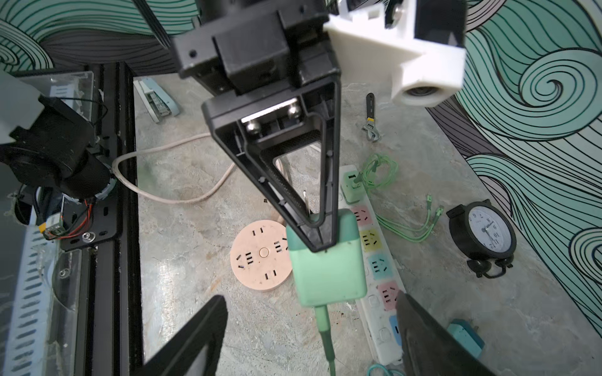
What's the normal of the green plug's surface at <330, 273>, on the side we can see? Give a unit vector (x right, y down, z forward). (-0.06, 0.10, -0.99)
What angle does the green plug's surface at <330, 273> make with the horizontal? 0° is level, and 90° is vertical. 35°
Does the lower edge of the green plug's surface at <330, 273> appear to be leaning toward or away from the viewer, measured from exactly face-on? away
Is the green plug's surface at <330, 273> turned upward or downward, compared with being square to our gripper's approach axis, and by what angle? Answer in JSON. {"direction": "up", "degrees": 22}
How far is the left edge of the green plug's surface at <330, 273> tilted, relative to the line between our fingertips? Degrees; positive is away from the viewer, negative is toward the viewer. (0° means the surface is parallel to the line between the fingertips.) 2
